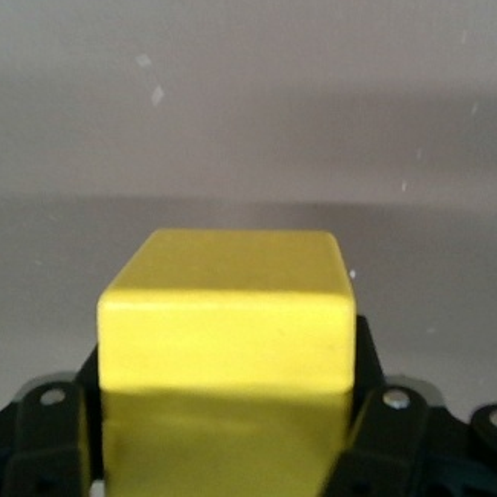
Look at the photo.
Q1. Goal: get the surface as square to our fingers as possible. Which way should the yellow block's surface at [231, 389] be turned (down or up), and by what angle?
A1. Turn it down by 2 degrees.

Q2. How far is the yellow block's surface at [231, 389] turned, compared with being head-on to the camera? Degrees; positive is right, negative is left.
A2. -3

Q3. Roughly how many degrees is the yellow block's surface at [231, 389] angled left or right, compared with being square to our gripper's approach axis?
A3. Right by 2 degrees.

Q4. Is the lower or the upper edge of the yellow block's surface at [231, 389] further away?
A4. The lower edge.

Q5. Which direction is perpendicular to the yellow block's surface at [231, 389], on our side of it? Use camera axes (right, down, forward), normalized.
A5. [-0.02, 0.28, -0.96]

